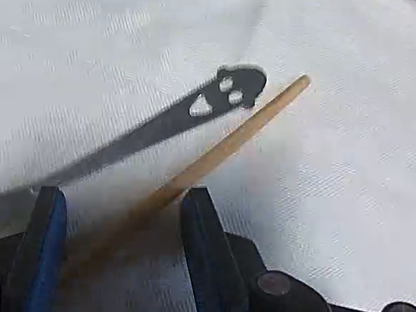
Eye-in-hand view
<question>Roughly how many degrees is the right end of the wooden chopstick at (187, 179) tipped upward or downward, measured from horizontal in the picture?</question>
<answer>upward by 39 degrees</answer>
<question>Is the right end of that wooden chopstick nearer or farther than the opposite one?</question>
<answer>farther</answer>
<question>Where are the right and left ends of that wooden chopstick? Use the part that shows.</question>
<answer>(307, 76) and (60, 275)</answer>
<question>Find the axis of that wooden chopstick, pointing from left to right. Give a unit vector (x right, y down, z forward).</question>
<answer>[0.72, -0.58, 0.38]</answer>
